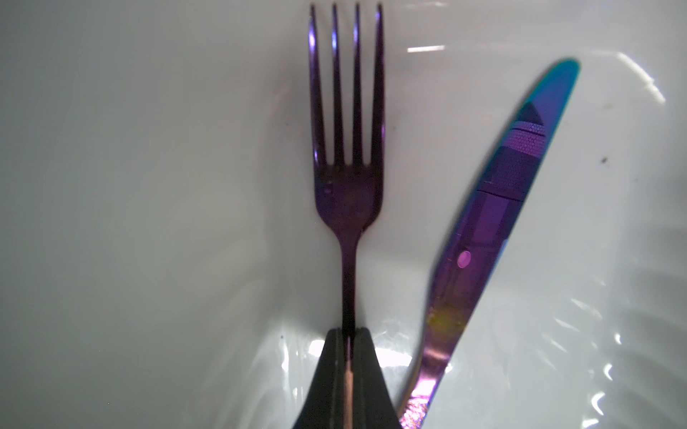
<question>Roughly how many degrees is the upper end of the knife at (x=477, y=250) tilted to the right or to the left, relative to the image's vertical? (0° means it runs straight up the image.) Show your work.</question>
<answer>Ends: upper (x=559, y=58); lower (x=401, y=425)
Result: 23° right</answer>
